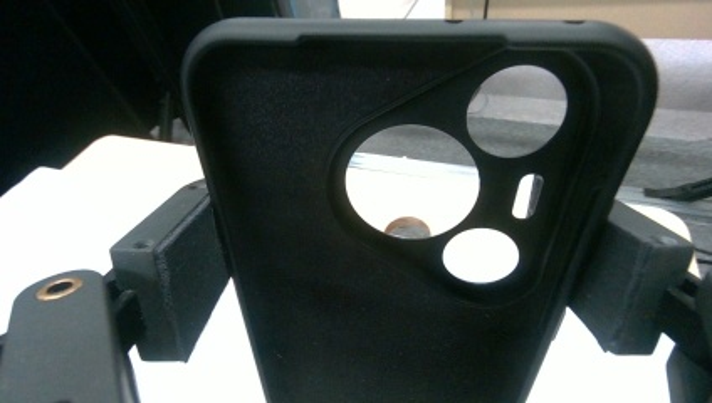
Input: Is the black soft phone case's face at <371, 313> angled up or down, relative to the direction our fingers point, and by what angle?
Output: 10 degrees down.
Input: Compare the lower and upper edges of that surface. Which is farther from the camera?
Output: Lower.
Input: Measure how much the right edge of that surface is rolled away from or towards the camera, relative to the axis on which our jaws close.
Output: 4 degrees towards.
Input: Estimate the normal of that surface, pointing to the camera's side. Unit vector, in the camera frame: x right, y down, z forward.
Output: [-0.07, 0.45, -0.89]
